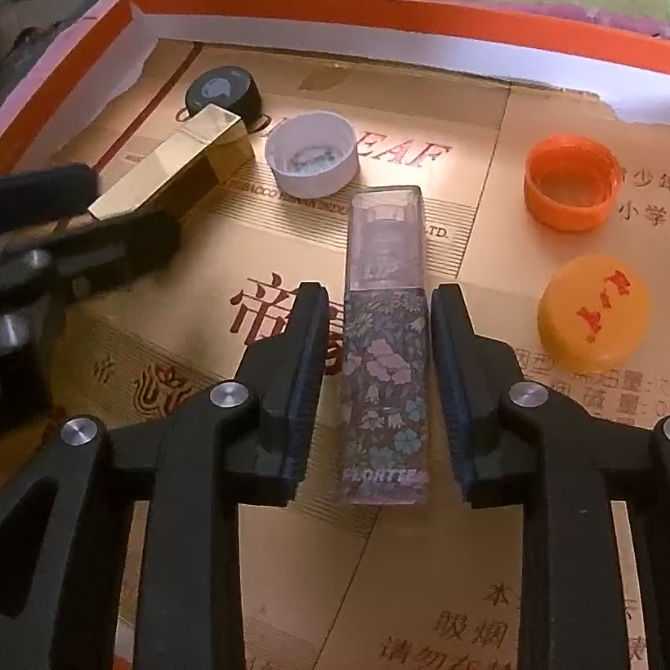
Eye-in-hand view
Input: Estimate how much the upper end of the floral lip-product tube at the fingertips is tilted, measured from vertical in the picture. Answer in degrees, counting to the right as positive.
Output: 1
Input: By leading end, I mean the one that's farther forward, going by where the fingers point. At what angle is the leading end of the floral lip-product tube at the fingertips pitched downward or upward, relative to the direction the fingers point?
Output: Up by 40°.
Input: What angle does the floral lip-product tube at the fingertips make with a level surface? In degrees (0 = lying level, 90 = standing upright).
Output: 5°.
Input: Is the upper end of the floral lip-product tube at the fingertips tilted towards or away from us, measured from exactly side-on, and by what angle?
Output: Away by 16°.
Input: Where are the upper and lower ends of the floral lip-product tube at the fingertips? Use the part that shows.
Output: [387, 185] and [380, 506]
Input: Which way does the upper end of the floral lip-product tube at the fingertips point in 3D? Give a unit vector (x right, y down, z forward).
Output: (0.06, -0.96, 0.27)
